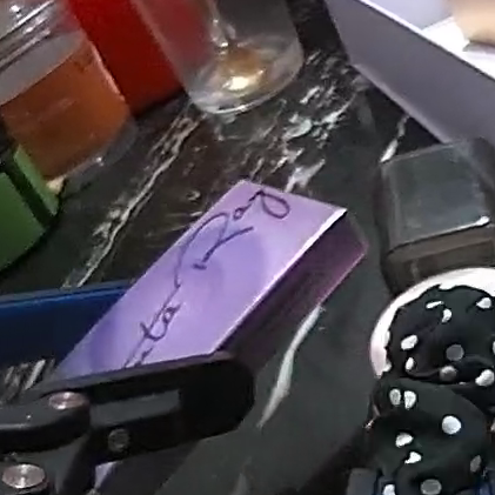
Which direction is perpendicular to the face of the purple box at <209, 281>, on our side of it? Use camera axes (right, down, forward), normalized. [-0.49, -0.68, -0.55]
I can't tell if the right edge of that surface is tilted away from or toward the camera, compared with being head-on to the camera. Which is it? Toward the camera
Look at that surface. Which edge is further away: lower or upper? The upper edge
